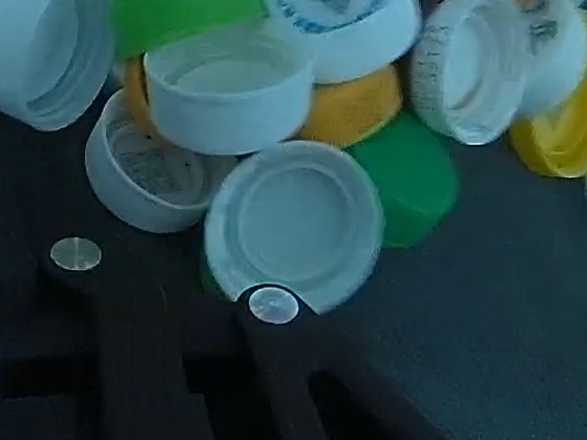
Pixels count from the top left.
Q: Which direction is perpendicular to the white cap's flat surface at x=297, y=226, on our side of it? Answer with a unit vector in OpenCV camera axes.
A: x=-0.02, y=0.13, z=-0.99
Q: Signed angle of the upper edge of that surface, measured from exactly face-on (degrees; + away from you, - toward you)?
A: -8
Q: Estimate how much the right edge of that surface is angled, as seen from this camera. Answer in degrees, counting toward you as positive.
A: 1
